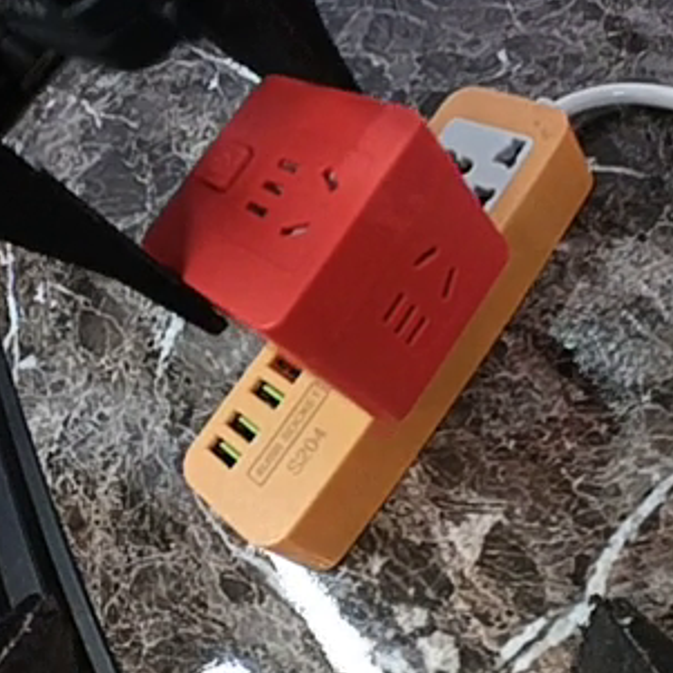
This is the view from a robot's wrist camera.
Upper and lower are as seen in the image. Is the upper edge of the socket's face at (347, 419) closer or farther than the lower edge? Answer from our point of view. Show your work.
Normal (right, down, forward): [-0.44, -0.42, -0.79]
Result: farther
